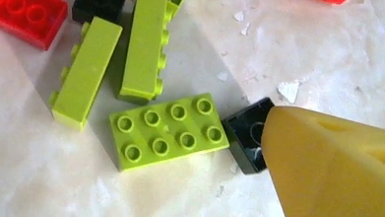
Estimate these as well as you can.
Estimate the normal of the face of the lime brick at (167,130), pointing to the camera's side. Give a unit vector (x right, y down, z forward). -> [0.25, -0.22, -0.94]
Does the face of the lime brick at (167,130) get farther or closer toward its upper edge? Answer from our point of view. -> Farther.
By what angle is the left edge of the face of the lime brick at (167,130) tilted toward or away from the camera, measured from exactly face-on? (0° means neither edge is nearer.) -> 11 deg toward the camera.
